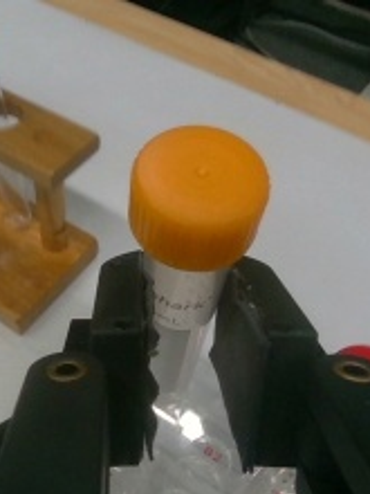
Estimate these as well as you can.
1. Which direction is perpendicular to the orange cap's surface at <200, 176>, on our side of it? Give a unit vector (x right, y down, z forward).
[0.13, -0.48, -0.87]
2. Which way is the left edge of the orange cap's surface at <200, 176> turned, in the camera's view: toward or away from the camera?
Toward
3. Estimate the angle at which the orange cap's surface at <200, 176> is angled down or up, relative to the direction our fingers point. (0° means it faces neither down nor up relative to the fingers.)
Up by 44 degrees
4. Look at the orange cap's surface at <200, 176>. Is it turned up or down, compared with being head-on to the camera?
Up
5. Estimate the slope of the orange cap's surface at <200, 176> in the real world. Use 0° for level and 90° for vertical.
12 degrees
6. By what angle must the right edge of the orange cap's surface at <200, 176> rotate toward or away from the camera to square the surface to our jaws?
Turn it toward the camera by 2 degrees
